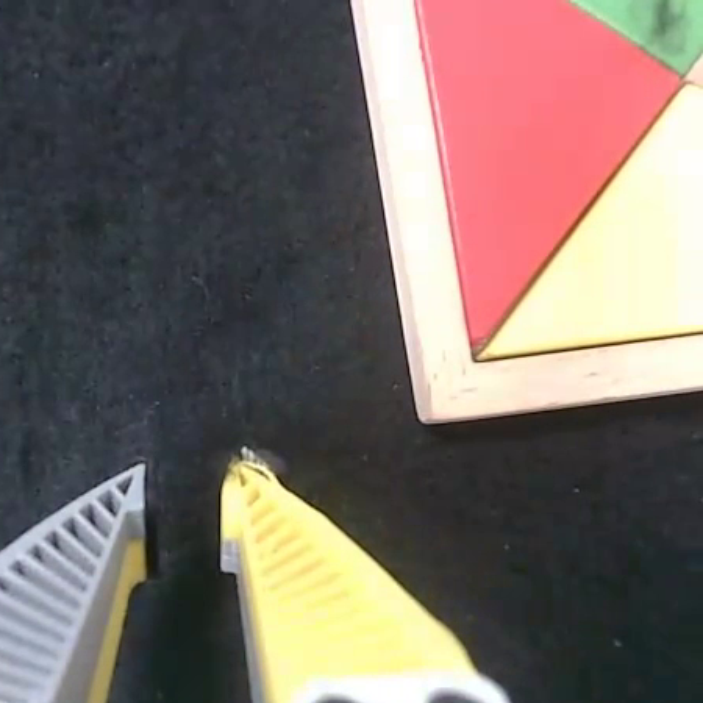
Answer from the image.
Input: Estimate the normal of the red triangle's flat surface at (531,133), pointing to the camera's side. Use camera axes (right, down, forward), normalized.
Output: [0.19, -0.12, -0.97]
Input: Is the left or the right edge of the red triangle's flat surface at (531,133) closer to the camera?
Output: Left.
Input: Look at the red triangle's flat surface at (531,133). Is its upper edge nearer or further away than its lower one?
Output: Further away.
